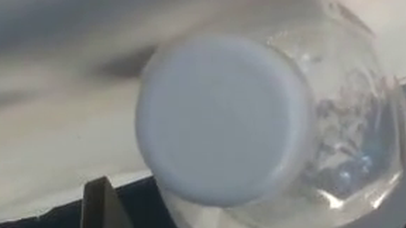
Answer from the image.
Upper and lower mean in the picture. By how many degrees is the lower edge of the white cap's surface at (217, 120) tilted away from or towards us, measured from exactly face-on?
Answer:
1 deg away
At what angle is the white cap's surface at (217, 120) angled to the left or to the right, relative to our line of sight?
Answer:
11 deg left
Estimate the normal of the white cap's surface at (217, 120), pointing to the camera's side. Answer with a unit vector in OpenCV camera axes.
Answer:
(-0.21, 0.01, -0.98)
